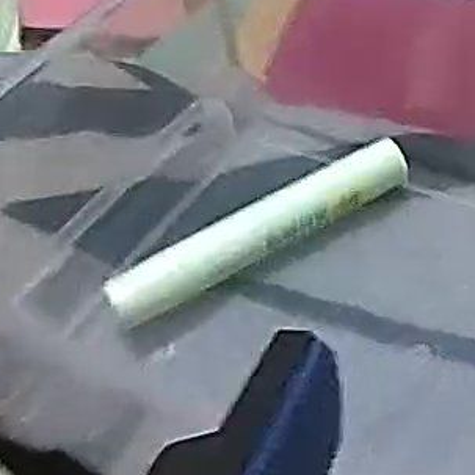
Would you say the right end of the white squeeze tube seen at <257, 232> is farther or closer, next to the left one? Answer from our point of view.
Farther
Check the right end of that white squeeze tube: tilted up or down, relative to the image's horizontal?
Up
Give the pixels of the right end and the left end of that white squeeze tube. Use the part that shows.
<403, 155> and <112, 311>
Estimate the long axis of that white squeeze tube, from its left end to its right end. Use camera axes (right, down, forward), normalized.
x=0.86, y=-0.46, z=0.22
